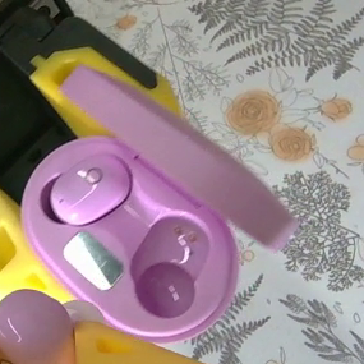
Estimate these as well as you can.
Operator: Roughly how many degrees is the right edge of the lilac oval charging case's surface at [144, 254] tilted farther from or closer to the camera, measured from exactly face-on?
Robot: 5° closer to the camera
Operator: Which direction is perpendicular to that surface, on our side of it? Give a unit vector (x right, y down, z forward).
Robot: x=-0.03, y=-0.19, z=-0.98
